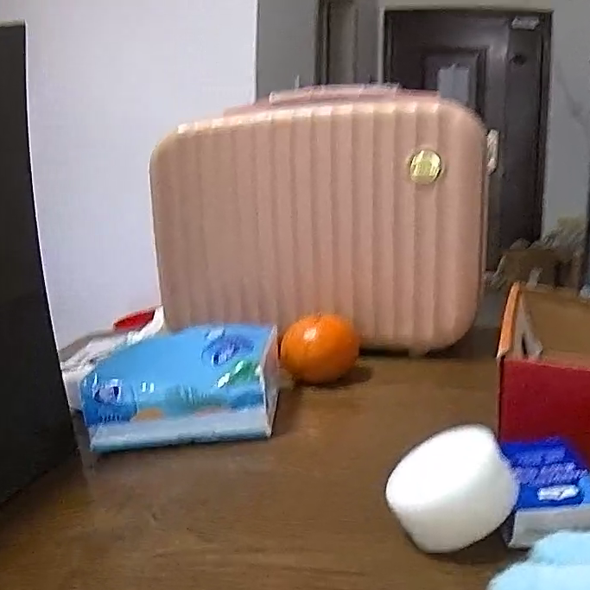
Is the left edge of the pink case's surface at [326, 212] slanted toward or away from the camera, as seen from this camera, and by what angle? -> 14 deg away.
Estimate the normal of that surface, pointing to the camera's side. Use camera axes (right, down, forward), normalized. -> (-0.29, 0.21, -0.93)
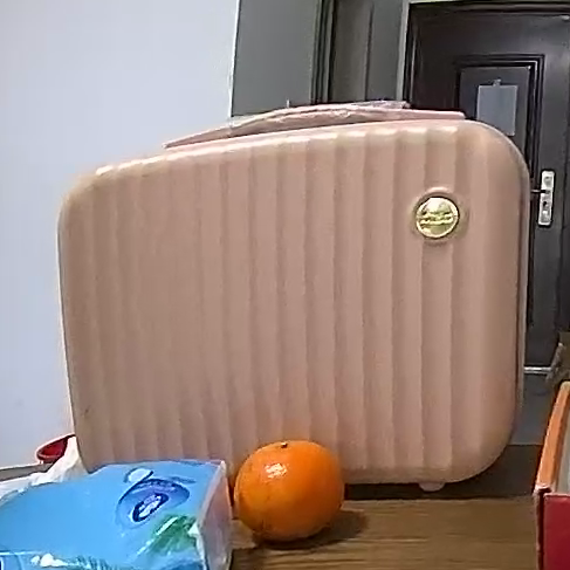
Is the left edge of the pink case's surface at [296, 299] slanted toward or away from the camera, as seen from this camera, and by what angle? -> 16 deg away.
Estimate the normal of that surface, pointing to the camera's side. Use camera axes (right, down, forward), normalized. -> (-0.29, 0.08, -0.95)
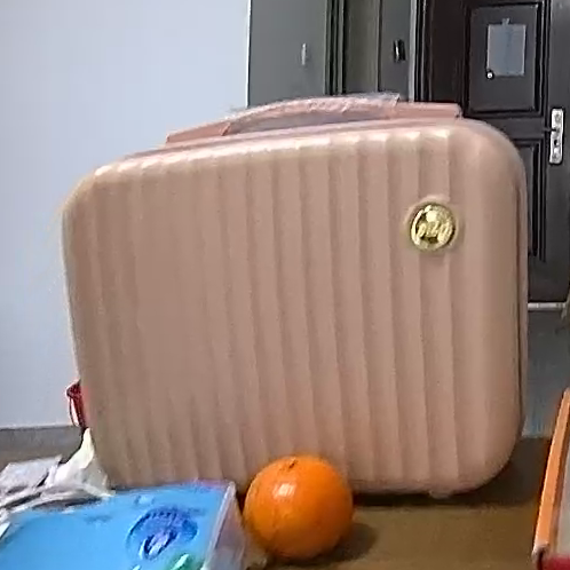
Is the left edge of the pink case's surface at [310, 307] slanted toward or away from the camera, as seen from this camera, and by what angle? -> 17 deg away.
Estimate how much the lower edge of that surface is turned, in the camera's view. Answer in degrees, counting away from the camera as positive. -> 11
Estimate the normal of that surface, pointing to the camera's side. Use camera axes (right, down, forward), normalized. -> (-0.31, 0.16, -0.94)
